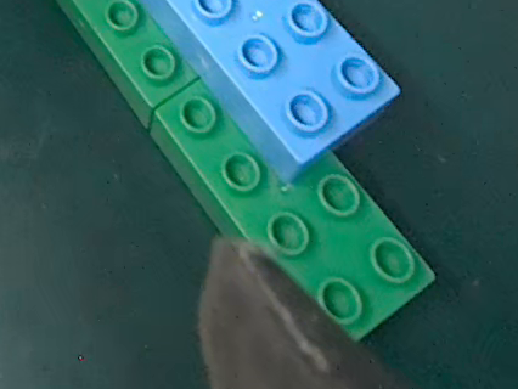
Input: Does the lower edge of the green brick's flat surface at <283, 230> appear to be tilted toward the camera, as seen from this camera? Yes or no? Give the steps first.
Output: Normal (right, down, forward): [0.19, -0.19, -0.96]
Result: yes
